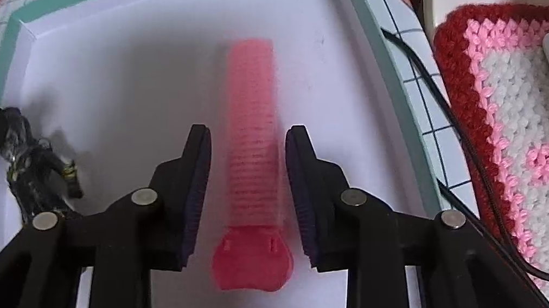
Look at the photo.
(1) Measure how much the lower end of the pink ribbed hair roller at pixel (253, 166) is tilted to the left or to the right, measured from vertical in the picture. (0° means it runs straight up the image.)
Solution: Right by 1°
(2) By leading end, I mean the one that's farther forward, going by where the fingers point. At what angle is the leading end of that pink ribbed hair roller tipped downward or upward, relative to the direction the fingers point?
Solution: Up by 39°
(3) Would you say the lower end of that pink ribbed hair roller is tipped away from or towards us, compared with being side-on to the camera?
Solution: Towards
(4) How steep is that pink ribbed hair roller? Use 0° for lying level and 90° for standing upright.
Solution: 2°
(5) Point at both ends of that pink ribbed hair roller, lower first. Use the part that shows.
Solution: (254, 292) and (251, 38)
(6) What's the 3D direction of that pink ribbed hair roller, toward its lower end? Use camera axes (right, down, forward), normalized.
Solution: x=0.04, y=0.95, z=-0.30
